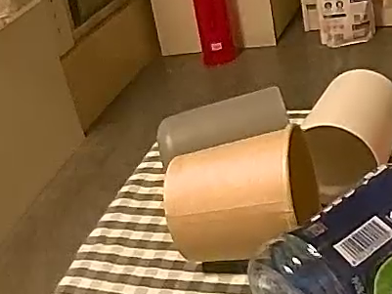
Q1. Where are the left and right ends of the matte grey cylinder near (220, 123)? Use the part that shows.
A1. (156, 142) and (285, 105)

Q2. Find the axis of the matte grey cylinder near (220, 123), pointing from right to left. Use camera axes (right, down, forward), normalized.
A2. x=-0.96, y=0.27, z=0.13

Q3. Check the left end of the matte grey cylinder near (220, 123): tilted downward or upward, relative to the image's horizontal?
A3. downward

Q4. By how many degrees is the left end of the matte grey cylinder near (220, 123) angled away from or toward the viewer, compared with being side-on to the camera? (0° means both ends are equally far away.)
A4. 5 deg away from the viewer

